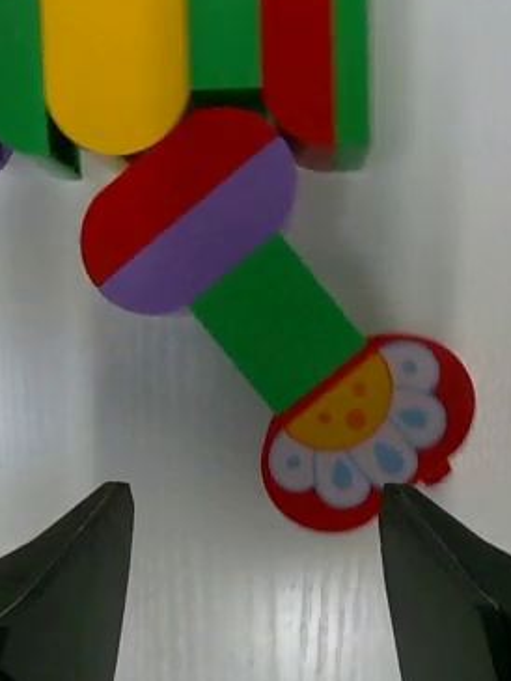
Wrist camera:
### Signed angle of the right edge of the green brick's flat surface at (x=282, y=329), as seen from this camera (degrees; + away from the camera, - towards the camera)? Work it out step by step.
Normal (right, down, forward): [-0.06, -0.01, -1.00]
Result: -1

